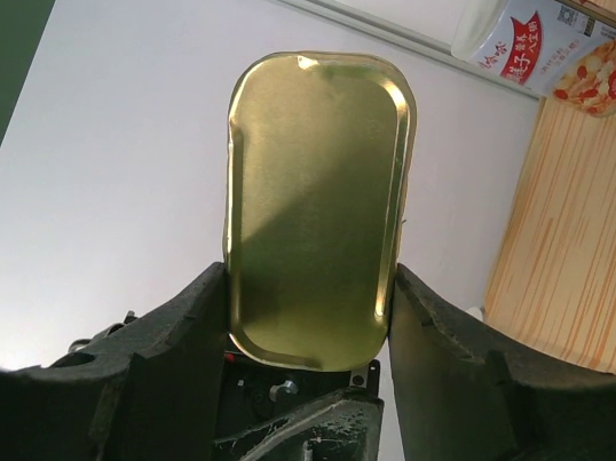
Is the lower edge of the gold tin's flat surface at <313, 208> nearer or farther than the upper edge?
Farther
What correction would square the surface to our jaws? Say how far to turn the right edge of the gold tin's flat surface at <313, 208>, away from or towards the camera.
Turn it away from the camera by 5 degrees
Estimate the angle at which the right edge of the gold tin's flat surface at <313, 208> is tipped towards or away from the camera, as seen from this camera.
Towards by 5 degrees
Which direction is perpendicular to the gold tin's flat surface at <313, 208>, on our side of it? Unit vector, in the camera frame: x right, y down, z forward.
(-0.10, 0.30, -0.95)
